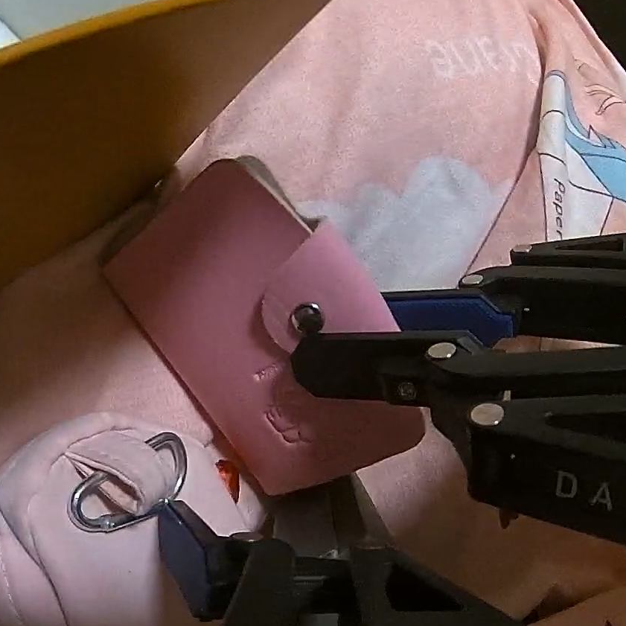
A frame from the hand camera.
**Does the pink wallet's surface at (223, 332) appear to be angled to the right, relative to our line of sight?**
no

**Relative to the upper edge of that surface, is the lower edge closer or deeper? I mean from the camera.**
deeper

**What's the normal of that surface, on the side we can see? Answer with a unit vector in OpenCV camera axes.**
x=-0.20, y=0.25, z=-0.95

